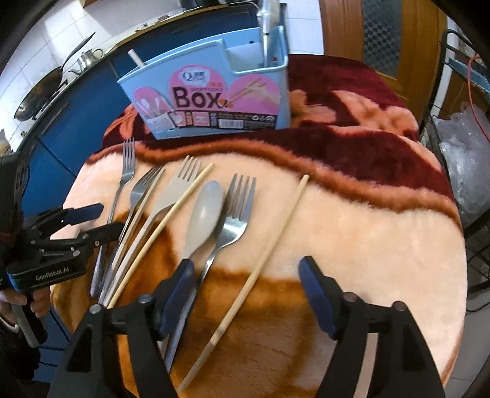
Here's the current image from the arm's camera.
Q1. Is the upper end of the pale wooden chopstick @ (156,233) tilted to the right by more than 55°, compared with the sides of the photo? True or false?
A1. False

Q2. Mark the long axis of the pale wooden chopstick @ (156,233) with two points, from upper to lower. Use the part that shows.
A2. (213,163) and (108,308)

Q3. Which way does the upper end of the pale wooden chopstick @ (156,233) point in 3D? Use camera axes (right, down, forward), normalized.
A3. x=0.55, y=-0.76, z=0.36

